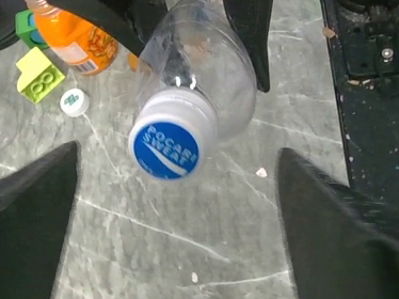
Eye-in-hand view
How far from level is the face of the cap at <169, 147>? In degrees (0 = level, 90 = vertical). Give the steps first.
Normal (right, down, forward): x=-0.20, y=0.42, z=-0.88
Up: x=-0.27, y=-0.36, z=-0.90
Result: 46°.
